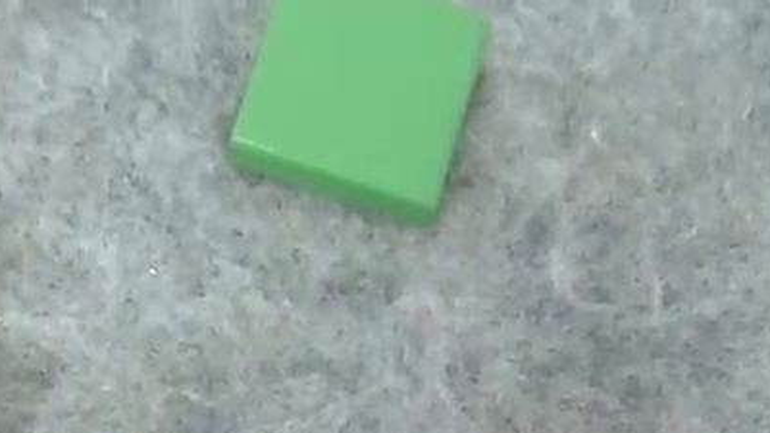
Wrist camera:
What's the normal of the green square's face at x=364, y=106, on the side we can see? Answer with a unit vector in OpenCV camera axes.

(0.16, -0.30, -0.94)

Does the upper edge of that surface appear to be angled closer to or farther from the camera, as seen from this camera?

Farther from the camera

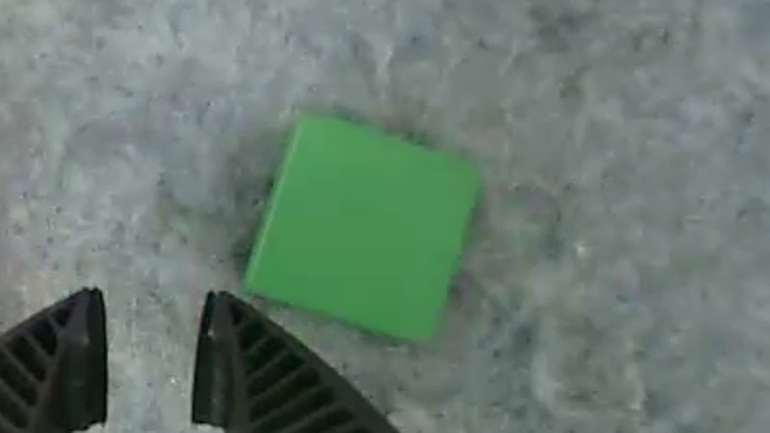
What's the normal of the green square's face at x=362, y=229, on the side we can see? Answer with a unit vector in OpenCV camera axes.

(0.23, 0.03, -0.97)

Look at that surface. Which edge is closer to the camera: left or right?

The left edge

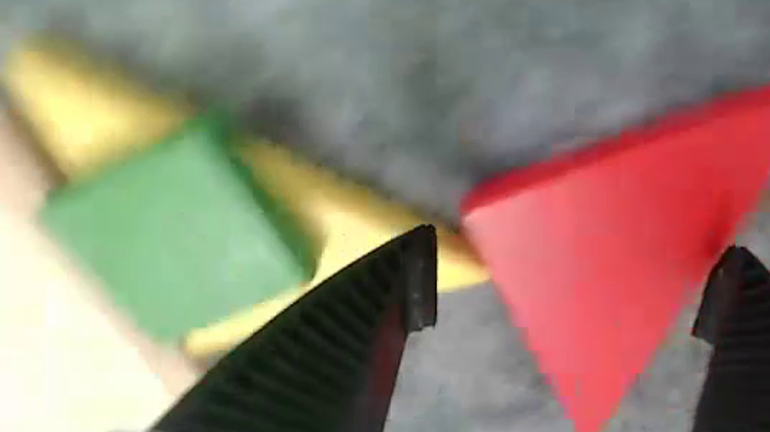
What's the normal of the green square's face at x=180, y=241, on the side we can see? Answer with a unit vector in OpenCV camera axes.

(-0.16, 0.56, -0.81)

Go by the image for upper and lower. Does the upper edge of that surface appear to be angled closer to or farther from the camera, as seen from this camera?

Closer to the camera

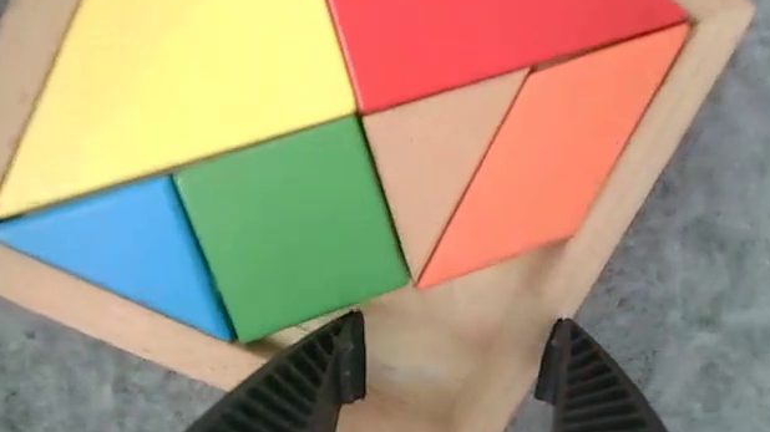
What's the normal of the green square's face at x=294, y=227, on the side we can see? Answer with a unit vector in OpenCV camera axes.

(0.11, 0.17, -0.98)

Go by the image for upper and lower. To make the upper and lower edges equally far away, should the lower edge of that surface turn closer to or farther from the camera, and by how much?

Turn it closer to the camera by 11 degrees

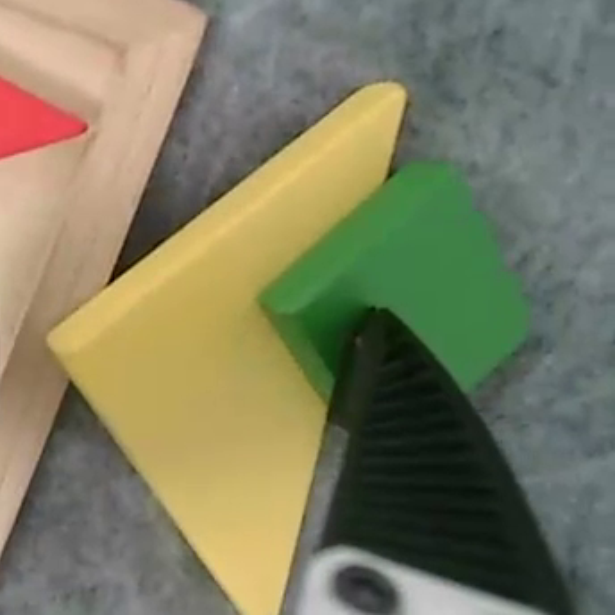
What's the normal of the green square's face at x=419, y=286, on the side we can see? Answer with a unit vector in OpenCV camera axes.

(0.55, 0.32, -0.77)

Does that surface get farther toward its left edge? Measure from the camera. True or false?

False

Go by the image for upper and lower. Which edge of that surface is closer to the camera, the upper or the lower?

The upper edge

